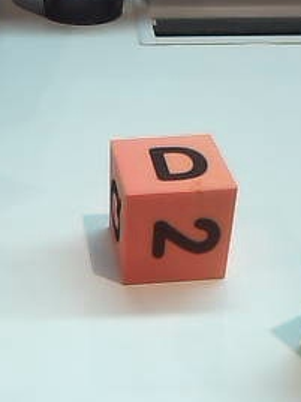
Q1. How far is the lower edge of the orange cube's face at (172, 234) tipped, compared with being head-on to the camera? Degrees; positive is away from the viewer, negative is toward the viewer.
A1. 36

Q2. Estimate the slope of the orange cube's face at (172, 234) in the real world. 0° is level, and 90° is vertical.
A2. 90 degrees.

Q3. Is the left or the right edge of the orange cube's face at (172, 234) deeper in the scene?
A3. The right edge.

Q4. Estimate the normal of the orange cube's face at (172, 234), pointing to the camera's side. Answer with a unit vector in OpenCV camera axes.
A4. [0.18, 0.53, -0.83]

